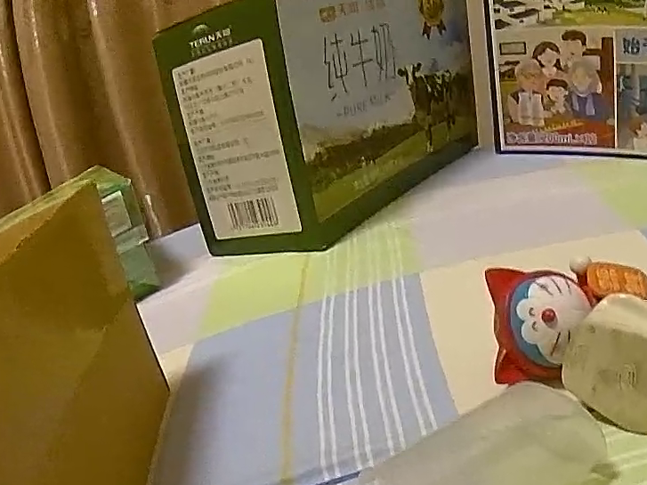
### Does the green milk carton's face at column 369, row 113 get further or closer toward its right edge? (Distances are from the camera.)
further

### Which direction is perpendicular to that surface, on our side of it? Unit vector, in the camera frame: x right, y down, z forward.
(0.79, -0.01, -0.62)

